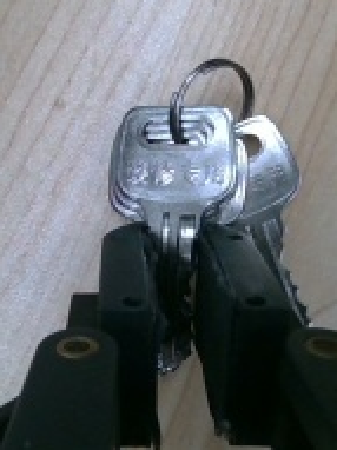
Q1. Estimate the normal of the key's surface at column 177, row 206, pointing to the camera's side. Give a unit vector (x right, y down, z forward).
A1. (-0.03, 0.02, -1.00)

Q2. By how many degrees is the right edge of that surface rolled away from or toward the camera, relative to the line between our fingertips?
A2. 7° toward the camera

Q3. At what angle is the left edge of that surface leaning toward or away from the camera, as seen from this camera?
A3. 0°

